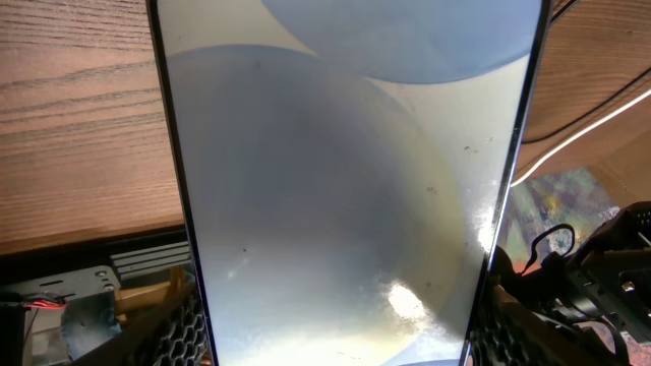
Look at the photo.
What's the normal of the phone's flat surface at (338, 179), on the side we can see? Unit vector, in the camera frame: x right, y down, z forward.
(-0.01, 0.35, -0.94)

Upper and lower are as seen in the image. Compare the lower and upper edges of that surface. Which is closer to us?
The upper edge

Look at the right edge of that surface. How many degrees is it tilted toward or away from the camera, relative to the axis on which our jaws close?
0°

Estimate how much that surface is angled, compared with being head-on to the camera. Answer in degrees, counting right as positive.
2

